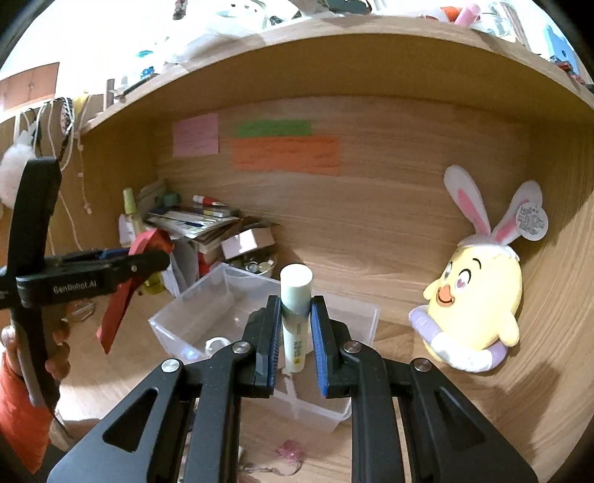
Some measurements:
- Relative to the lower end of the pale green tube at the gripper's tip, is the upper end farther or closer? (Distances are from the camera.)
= closer
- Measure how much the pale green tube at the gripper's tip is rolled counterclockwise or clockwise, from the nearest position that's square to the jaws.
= 0 degrees
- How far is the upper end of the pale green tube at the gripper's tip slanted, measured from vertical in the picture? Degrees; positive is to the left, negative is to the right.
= -1
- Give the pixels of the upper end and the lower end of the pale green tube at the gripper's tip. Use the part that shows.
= (x=296, y=263) and (x=295, y=374)
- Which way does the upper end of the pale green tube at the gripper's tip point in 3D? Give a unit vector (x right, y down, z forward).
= x=0.01, y=-0.89, z=-0.45
